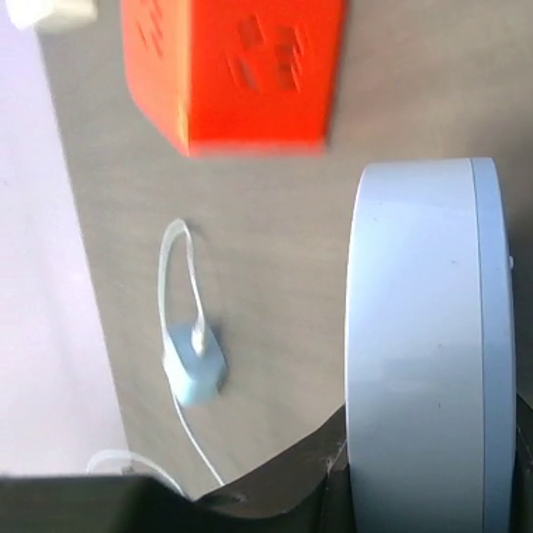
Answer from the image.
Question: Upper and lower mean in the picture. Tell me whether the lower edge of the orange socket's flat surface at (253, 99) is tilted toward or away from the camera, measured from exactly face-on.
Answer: away

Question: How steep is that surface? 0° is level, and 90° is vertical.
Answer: 89°

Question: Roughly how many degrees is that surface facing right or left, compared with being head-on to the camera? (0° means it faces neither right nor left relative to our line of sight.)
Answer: right by 25°

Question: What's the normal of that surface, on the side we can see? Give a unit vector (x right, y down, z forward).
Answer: [0.43, 0.50, -0.75]

